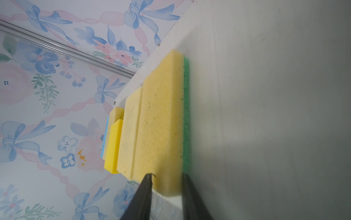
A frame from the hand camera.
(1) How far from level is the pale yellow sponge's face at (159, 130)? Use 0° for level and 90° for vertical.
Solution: 2°.
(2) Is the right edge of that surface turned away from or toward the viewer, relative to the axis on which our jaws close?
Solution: Toward.
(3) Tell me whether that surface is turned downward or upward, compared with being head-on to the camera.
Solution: Up.
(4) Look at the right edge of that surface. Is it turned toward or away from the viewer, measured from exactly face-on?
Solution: Toward.
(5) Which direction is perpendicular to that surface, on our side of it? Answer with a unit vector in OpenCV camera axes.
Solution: x=-0.77, y=-0.19, z=-0.61
